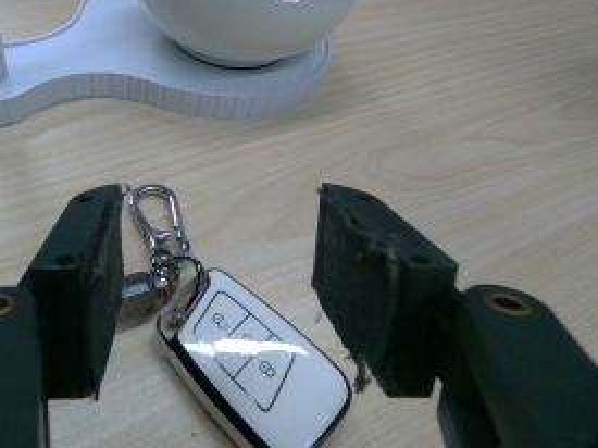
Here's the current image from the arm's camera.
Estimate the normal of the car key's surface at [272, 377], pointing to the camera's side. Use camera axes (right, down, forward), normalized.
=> [0.27, -0.53, -0.80]
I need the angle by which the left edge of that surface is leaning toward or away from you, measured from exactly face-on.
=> toward me by 14 degrees
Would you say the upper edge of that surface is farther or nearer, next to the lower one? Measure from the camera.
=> farther
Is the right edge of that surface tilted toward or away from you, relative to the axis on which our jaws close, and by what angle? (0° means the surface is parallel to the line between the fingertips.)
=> away from me by 4 degrees
